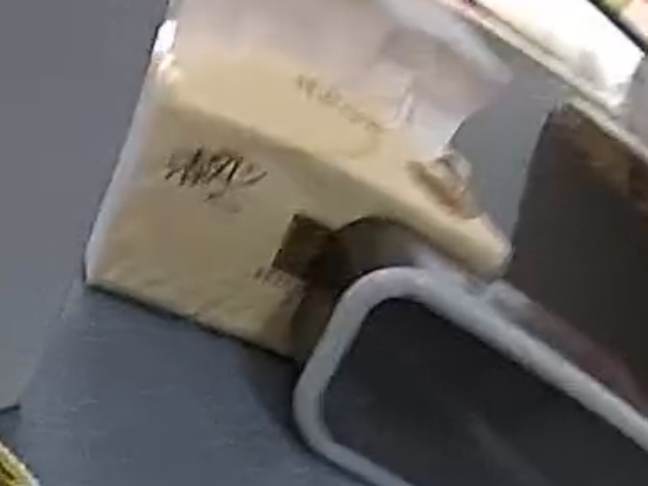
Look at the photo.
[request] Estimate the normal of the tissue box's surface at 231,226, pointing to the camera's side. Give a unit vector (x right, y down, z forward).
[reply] x=0.24, y=0.44, z=-0.87
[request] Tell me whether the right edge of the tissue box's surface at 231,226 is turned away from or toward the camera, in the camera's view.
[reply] away from the camera
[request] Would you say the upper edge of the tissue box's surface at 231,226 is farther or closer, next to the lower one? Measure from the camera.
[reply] closer
